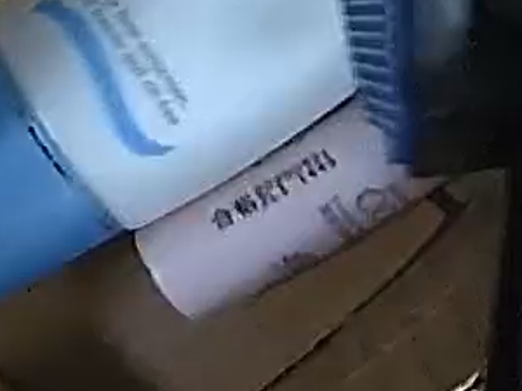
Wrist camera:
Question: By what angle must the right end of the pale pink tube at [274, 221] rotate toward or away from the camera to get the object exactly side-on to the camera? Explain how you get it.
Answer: Ends: right [390, 145]; left [155, 290]
Axis, left to right (right, down, forward): x=0.82, y=-0.56, z=-0.12
Result: Turn it away from the camera by 7°.

